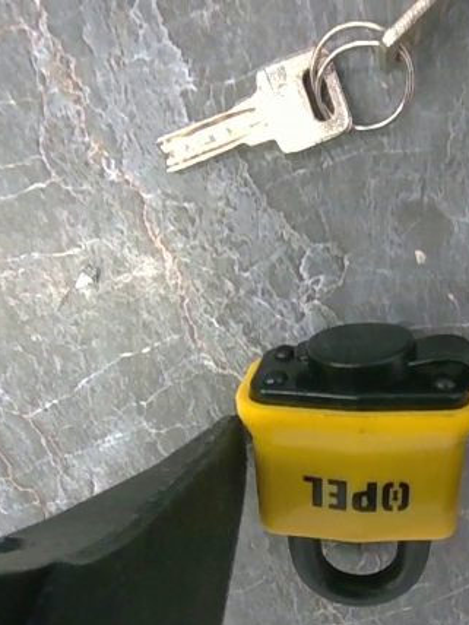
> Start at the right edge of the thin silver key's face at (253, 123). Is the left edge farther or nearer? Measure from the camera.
Farther
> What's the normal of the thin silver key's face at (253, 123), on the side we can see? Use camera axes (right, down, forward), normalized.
x=-0.27, y=0.27, z=-0.93
